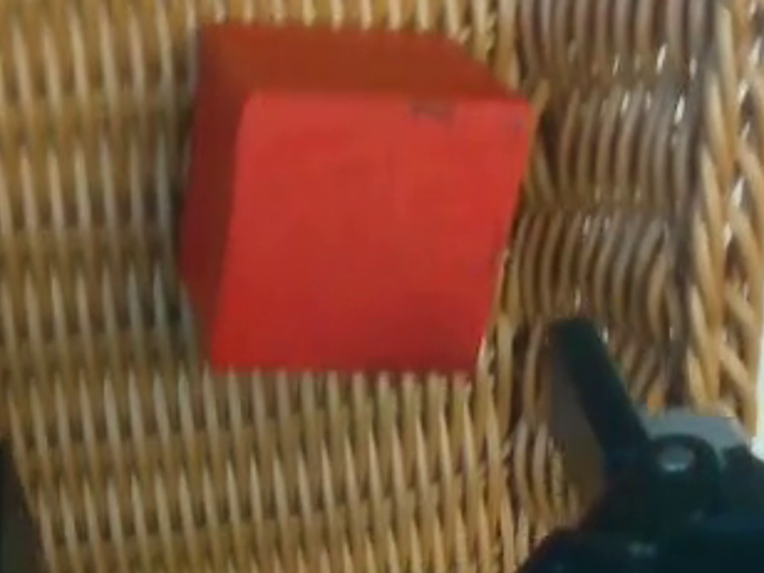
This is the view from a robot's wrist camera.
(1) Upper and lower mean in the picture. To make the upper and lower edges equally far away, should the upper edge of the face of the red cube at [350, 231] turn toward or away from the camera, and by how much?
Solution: turn it away from the camera by 24 degrees
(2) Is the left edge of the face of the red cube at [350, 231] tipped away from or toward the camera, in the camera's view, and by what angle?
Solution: toward by 7 degrees
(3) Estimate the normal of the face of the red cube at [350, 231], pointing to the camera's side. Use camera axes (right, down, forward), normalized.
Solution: [0.13, 0.43, -0.89]
